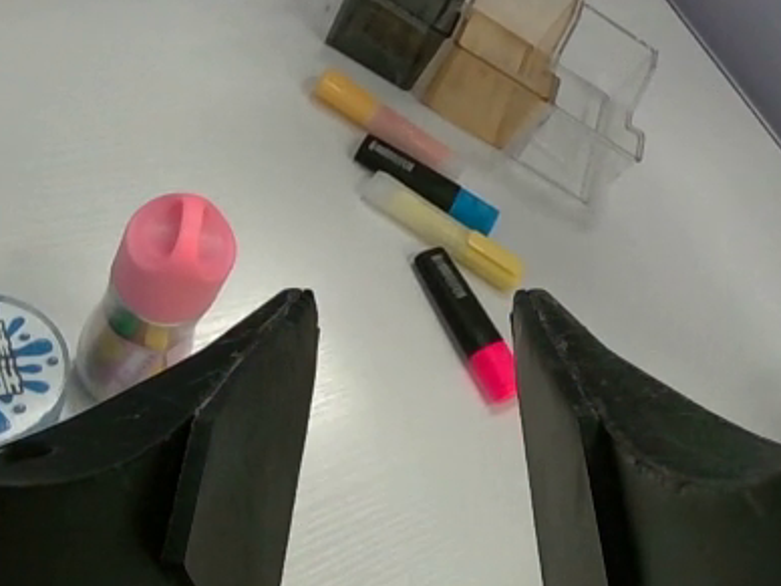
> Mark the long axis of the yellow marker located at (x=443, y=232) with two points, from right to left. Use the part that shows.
(x=520, y=282) and (x=366, y=182)
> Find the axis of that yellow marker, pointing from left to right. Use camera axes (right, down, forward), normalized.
(0.84, 0.54, 0.04)
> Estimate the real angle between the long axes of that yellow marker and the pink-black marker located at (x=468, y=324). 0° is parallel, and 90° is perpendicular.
33 deg.
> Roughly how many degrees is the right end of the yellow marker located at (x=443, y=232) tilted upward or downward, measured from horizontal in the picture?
33 deg down.
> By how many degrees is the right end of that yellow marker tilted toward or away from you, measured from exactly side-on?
3 deg away.
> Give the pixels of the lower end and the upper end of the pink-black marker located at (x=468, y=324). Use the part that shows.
(x=513, y=398) and (x=424, y=251)
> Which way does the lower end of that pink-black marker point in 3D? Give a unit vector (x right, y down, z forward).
(0.48, 0.83, -0.27)
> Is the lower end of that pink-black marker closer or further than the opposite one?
Closer.
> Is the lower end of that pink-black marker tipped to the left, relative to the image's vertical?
Nope.
